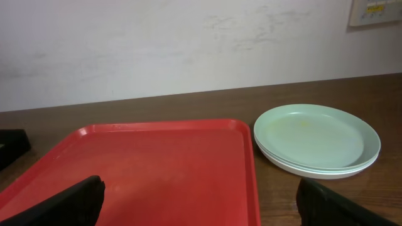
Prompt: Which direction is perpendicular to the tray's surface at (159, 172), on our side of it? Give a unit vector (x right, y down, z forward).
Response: (-0.13, -0.87, -0.48)

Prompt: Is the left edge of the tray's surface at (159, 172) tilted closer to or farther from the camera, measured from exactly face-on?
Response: farther

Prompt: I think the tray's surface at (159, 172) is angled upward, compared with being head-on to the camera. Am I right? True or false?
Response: true

